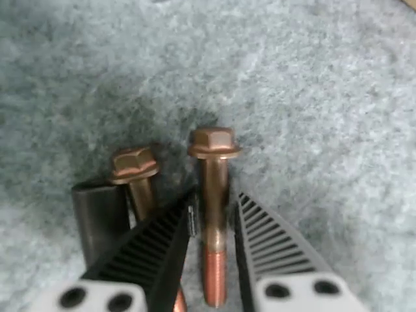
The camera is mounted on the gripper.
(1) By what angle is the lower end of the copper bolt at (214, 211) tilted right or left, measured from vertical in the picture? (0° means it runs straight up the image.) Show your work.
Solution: Ends: lower (215, 307); upper (213, 126)
Result: 0°
